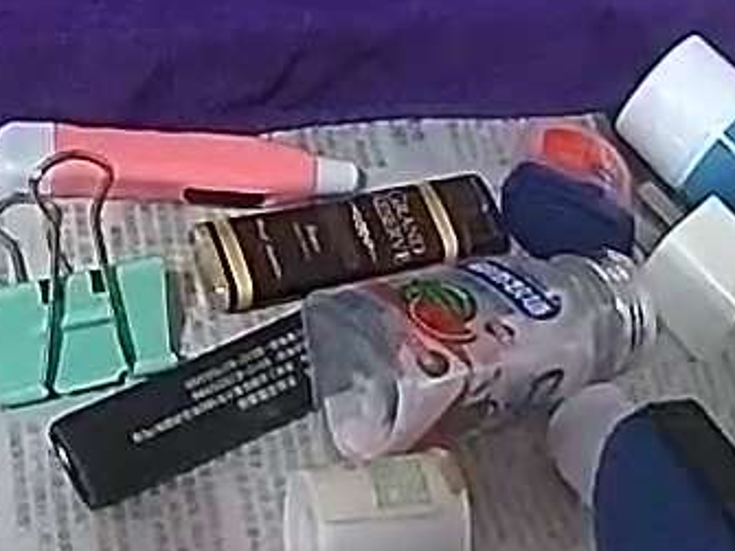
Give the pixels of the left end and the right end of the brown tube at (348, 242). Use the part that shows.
(197, 275) and (498, 207)
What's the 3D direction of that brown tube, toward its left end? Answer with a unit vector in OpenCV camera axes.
(-0.87, 0.20, -0.46)
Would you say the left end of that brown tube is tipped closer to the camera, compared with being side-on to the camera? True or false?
True
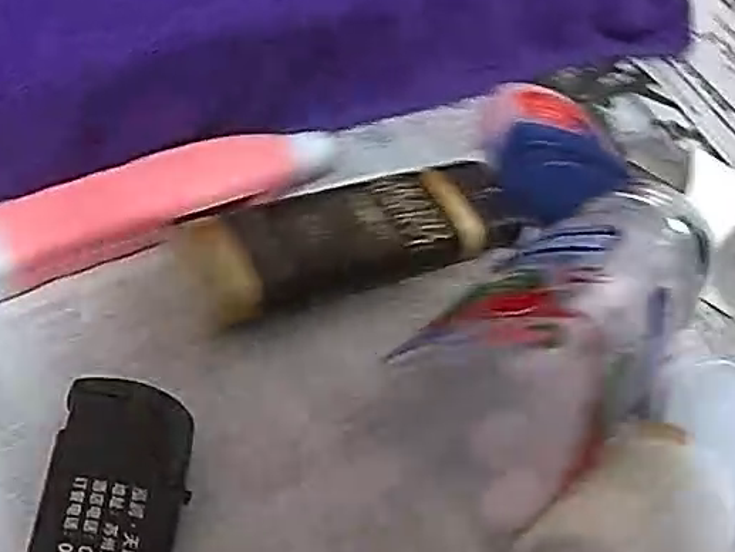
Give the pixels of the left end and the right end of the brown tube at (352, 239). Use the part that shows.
(190, 281) and (514, 199)
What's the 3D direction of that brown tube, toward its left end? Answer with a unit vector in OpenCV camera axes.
(-0.79, 0.23, -0.56)
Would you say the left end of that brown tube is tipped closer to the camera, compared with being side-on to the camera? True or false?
True
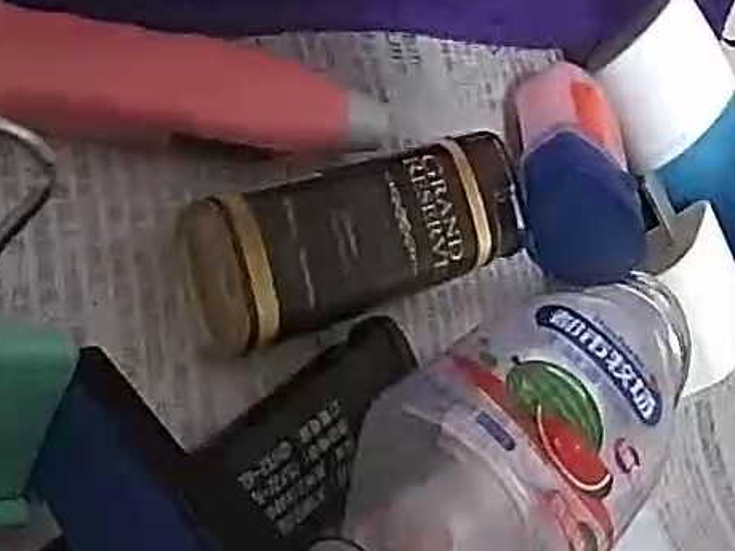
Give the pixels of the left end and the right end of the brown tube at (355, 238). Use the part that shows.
(192, 297) and (513, 170)
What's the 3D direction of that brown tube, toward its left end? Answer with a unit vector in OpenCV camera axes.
(-0.65, 0.23, -0.73)
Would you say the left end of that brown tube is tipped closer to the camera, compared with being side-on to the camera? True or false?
True
